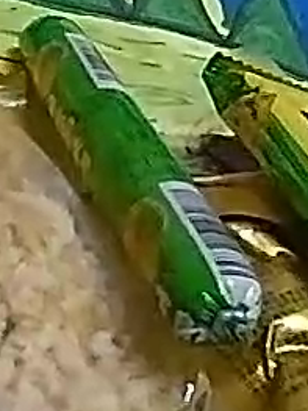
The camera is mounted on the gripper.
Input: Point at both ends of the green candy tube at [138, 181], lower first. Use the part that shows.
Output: [237, 343] and [33, 22]
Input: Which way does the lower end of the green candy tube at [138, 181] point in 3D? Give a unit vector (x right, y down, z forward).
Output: x=0.30, y=0.48, z=-0.82
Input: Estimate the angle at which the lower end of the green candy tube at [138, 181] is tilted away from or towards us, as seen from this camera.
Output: Towards us by 59 deg.
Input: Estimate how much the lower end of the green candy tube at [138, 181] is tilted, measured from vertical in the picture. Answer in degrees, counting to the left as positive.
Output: -32
